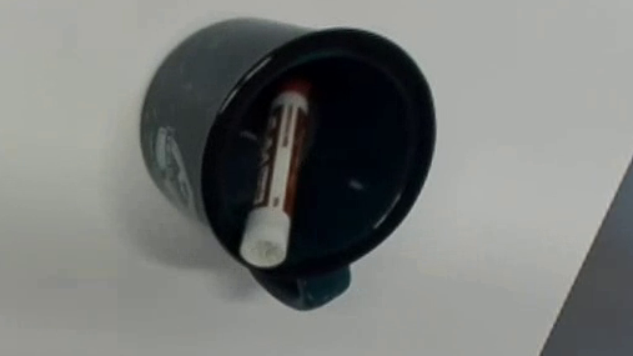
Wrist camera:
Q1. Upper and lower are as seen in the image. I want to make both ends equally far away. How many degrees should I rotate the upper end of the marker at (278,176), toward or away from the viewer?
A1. Turn it toward the viewer by 46 degrees.

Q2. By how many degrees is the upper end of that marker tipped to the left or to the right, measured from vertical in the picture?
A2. To the right by 11 degrees.

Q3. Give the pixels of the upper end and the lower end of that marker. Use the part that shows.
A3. (297,80) and (260,267)

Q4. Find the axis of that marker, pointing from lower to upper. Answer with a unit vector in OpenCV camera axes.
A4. x=0.09, y=-0.69, z=0.72

